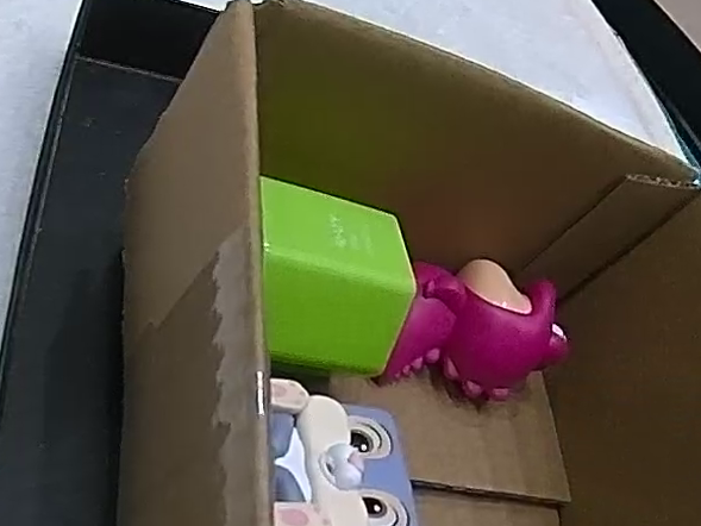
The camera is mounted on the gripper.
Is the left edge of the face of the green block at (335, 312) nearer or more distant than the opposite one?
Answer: nearer
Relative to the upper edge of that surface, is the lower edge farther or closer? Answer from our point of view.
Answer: farther
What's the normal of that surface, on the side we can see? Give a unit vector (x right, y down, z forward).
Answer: [0.40, 0.40, -0.83]
